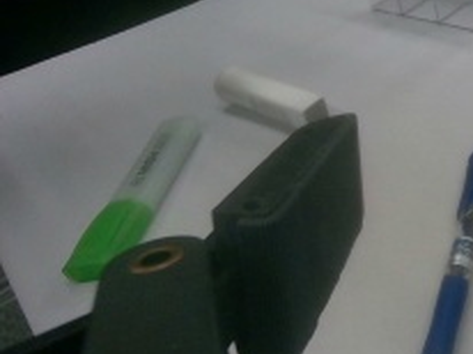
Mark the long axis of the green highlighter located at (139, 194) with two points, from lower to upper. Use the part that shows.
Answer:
(80, 282) and (190, 117)
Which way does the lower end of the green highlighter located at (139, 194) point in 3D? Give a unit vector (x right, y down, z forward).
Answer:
[-0.27, 0.67, -0.69]
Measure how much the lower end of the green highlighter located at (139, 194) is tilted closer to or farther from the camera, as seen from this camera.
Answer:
40 degrees closer to the camera
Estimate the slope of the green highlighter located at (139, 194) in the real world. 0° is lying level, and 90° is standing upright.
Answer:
1 degree
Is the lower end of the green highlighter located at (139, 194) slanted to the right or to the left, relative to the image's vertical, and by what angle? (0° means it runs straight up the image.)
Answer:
34 degrees to the left
